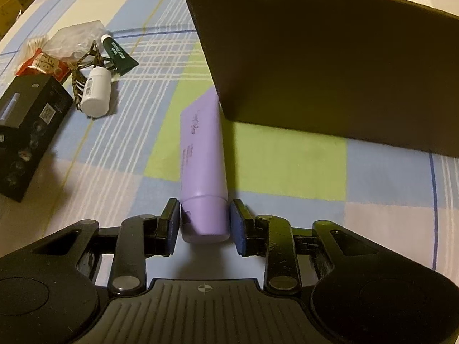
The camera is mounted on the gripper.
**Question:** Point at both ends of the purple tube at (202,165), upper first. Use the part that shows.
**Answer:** (199,88) and (205,243)

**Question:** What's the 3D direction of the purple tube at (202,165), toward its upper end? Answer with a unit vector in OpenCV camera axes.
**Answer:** (-0.09, -0.84, 0.54)

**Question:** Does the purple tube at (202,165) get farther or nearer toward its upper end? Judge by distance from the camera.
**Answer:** Farther.

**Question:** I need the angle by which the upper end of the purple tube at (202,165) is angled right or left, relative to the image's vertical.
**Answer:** Left by 2°.

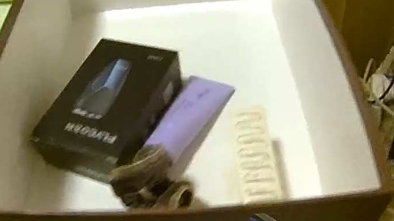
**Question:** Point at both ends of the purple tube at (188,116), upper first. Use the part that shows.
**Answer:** (219,75) and (156,157)

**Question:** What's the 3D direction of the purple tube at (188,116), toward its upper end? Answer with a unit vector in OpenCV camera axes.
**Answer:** (0.42, -0.55, 0.72)

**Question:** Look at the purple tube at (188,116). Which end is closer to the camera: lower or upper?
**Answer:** Lower.

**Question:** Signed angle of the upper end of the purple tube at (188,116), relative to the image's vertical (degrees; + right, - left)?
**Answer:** 37

